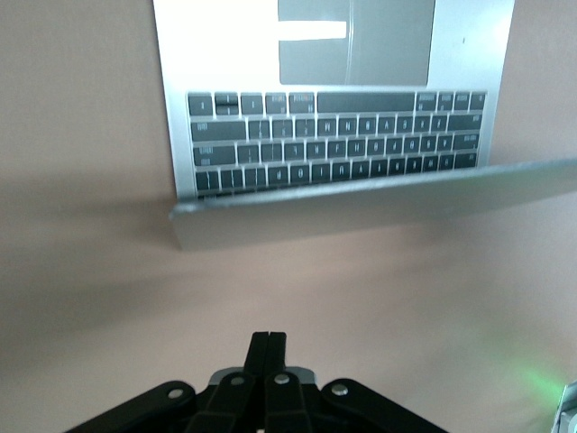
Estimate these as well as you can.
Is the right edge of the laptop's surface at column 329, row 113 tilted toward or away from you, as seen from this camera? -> away
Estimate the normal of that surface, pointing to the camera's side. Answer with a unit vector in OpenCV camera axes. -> x=0.31, y=0.29, z=-0.90
